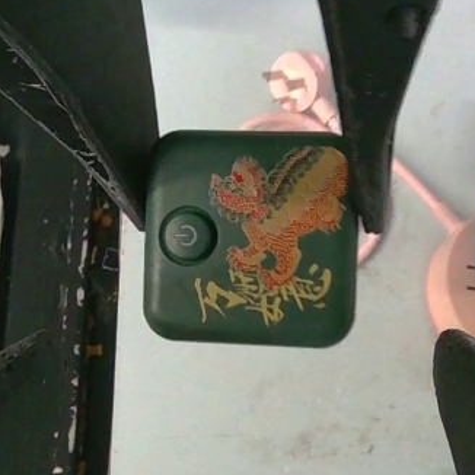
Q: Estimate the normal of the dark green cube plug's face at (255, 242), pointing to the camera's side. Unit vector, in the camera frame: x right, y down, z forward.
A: (-0.13, -0.02, -0.99)
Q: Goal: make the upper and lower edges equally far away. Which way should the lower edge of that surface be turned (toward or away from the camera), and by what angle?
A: turn it 1 degree away from the camera
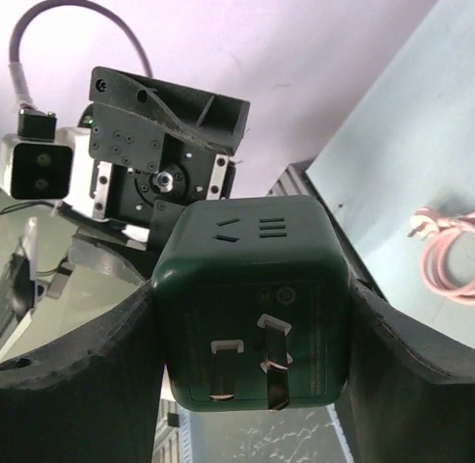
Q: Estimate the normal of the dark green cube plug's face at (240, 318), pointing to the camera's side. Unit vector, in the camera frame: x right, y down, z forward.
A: (-0.06, 0.32, -0.94)
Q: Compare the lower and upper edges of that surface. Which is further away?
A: the lower edge
